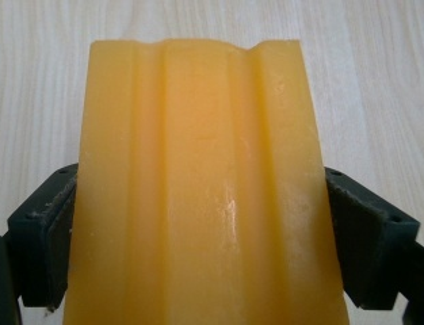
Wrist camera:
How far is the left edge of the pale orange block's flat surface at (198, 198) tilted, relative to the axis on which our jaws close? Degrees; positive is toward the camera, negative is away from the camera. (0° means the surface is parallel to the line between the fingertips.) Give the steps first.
Normal (right, down, forward): (0.13, -0.24, -0.96)
Line between the fingertips: (0.99, 0.01, 0.14)
Result: 0
